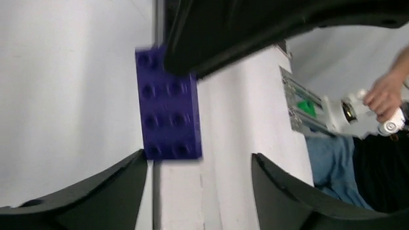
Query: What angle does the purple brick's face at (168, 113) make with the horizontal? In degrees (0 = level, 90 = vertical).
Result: 62 deg
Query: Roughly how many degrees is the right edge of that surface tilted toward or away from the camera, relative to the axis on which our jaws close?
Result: 11 deg toward
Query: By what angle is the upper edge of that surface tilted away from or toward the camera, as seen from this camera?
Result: 1 deg away
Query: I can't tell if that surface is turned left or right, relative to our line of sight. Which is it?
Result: left
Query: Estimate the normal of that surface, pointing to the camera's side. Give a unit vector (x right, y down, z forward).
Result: [-0.22, -0.01, -0.97]
